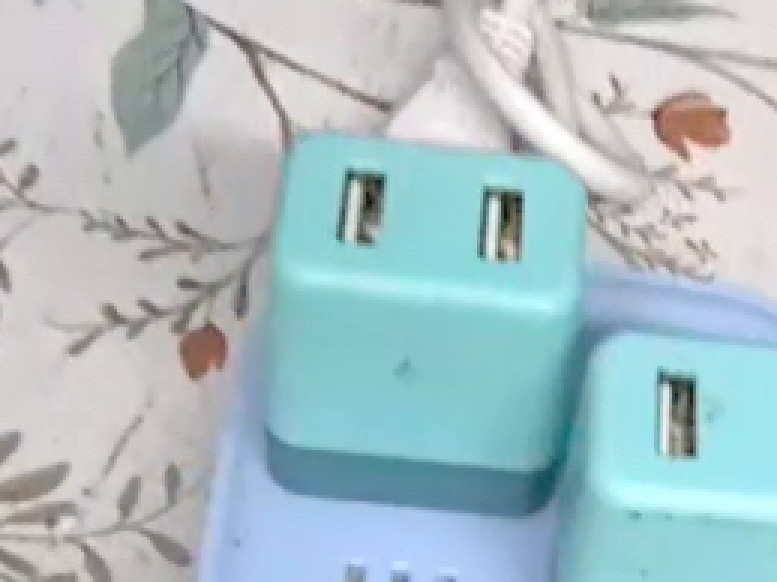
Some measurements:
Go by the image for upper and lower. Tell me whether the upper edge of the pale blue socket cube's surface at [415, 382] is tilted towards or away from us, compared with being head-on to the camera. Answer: Towards
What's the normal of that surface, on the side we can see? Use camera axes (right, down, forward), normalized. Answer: [-0.10, 0.72, -0.69]
